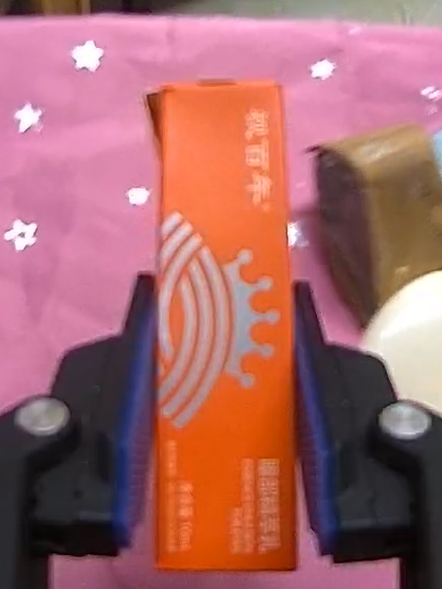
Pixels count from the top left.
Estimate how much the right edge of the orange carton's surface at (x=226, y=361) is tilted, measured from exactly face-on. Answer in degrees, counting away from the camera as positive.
0
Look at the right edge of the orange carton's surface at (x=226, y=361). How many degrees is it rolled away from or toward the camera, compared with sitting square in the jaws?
2 degrees toward
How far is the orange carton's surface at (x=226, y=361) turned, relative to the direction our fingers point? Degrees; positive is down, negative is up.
-40
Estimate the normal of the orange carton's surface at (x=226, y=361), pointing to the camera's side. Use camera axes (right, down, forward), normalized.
[-0.01, -0.20, -0.98]
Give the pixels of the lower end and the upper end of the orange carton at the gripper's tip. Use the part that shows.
(x=228, y=572) and (x=218, y=80)
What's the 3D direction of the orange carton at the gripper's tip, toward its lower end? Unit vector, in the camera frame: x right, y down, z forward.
[0.02, 0.98, -0.21]
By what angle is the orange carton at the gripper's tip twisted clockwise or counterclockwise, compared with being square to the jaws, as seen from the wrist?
1 degree counterclockwise
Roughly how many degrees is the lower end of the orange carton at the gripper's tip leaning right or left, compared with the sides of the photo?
1 degree right
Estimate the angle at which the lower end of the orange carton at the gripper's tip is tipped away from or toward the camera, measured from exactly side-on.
10 degrees toward
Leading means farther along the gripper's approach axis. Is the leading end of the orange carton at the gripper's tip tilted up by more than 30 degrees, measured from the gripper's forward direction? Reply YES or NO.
YES
